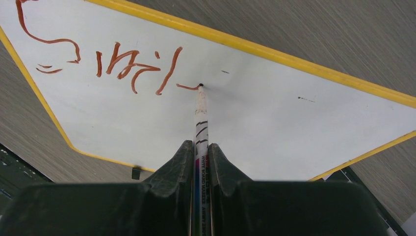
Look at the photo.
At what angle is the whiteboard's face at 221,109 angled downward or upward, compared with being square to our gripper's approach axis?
8° down.
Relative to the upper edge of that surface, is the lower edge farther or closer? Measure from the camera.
Farther.
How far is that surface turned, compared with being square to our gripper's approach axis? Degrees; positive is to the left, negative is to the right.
11
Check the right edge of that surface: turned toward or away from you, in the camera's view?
Toward.
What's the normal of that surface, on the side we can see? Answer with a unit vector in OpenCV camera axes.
[-0.18, 0.83, -0.53]
